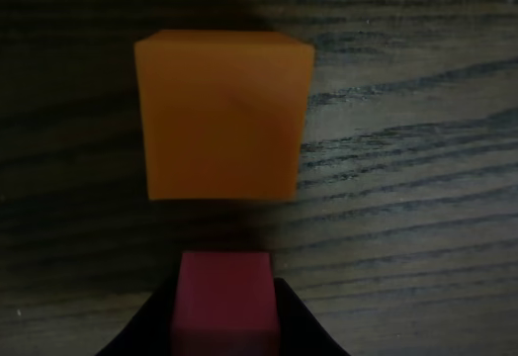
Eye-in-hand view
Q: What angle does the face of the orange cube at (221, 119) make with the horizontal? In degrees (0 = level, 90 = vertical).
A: 2°
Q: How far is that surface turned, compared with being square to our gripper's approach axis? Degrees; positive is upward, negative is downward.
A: -2
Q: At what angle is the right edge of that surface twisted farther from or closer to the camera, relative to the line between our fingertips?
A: farther from the camera by 7°
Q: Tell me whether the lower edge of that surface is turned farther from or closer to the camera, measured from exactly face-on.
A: farther from the camera
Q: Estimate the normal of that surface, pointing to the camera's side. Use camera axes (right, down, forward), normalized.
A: (0.17, 0.47, -0.87)
